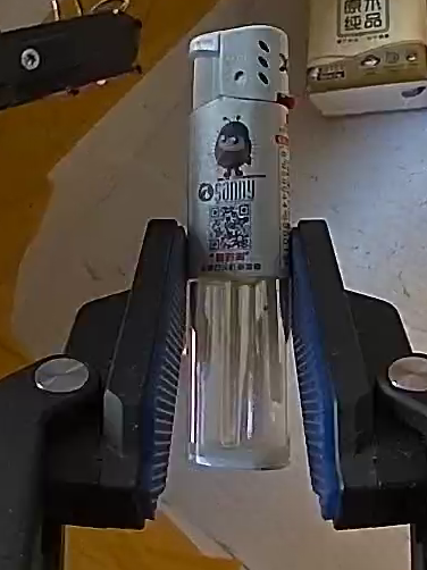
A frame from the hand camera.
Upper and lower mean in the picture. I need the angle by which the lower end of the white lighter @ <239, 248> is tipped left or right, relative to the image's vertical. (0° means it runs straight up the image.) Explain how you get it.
Ends: lower <233, 469>; upper <243, 25>
Result: left by 1 degree
